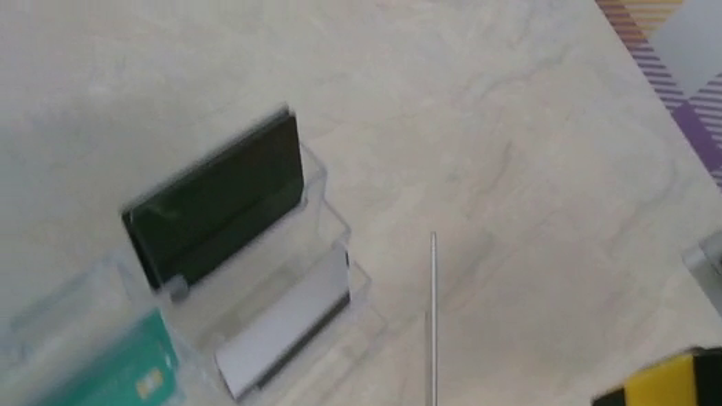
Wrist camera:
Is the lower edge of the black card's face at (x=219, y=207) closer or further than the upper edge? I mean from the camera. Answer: further
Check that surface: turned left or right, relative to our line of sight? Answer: right
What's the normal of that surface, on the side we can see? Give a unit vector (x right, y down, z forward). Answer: x=0.78, y=0.36, z=-0.51
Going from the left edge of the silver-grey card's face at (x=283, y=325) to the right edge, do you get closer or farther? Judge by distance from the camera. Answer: farther
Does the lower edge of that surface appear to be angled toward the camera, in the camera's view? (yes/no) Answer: no
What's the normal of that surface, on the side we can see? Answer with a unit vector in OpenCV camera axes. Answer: x=0.78, y=0.35, z=-0.52
